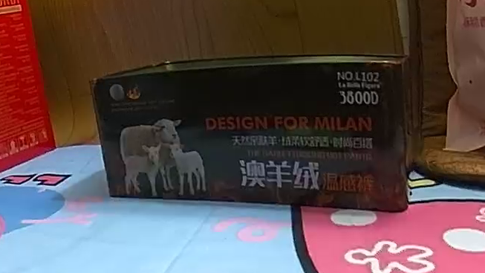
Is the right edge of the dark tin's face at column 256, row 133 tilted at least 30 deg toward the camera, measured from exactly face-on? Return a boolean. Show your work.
Normal (right, down, forward): x=-0.31, y=0.21, z=-0.93
Result: false
